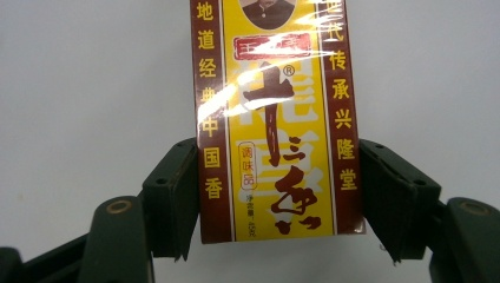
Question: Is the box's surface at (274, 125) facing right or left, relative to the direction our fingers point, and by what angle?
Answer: 2 degrees left.

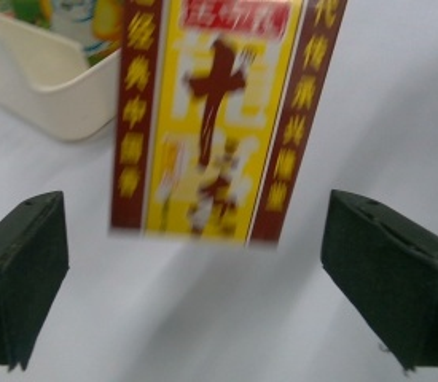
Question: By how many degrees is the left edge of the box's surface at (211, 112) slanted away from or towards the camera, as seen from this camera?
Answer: 8 degrees towards the camera.

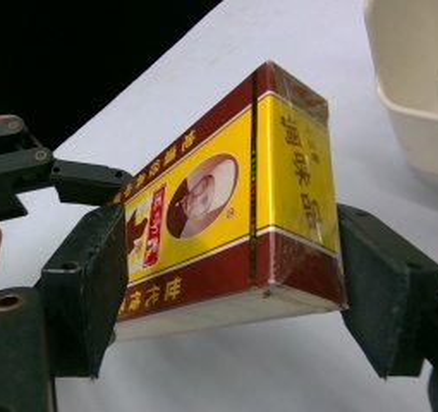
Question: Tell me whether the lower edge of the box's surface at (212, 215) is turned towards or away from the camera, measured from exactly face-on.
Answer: Towards the camera.

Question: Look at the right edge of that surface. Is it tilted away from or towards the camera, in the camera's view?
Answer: Towards the camera.

